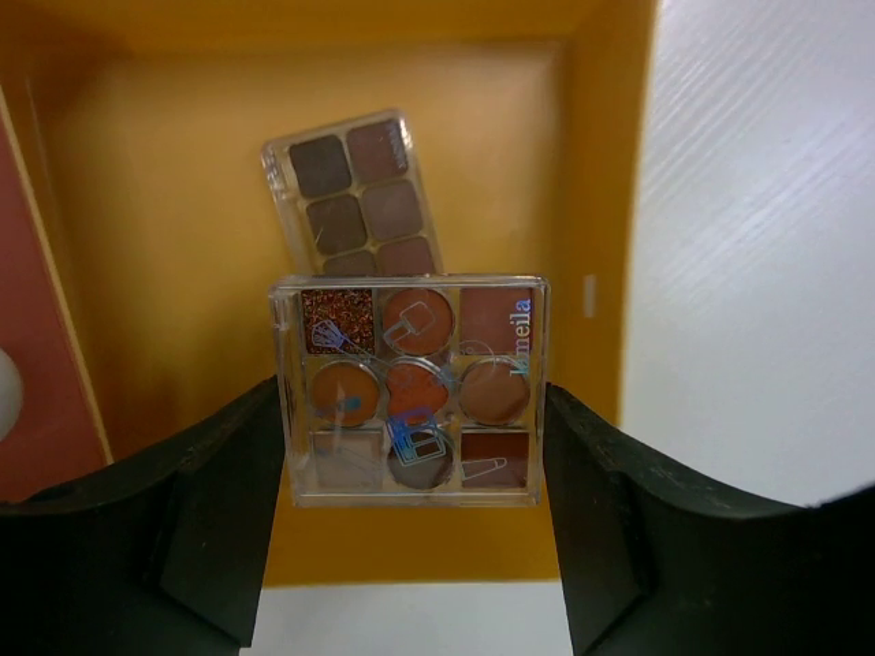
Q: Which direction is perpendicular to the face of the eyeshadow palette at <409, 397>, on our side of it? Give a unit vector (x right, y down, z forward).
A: x=-0.02, y=0.25, z=-0.97
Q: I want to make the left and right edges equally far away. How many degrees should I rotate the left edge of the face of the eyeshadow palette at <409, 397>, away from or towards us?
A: turn it 4 degrees towards us
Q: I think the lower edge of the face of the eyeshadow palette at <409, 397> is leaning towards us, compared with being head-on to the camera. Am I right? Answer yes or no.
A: no
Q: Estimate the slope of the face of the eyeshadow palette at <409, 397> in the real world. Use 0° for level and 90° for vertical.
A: 3 degrees
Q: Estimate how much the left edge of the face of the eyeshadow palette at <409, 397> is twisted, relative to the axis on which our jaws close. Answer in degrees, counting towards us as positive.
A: -1
